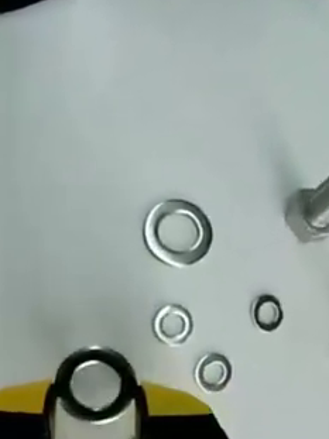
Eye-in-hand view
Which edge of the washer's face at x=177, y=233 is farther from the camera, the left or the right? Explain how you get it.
Normal (right, down, forward): [0.14, -0.40, -0.90]
Result: The right edge
